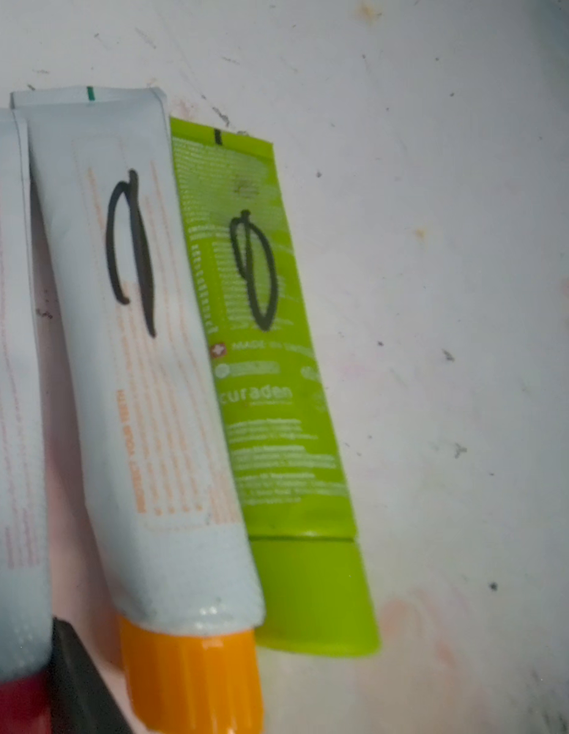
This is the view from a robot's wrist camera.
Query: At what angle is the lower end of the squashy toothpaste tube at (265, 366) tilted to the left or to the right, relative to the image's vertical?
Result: 11° right.
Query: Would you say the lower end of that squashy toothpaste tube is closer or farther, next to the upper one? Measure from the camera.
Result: Closer.
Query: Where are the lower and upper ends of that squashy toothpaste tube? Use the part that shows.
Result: (322, 655) and (210, 100)
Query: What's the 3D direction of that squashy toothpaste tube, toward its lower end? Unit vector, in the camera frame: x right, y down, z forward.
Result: [0.19, 0.92, -0.35]
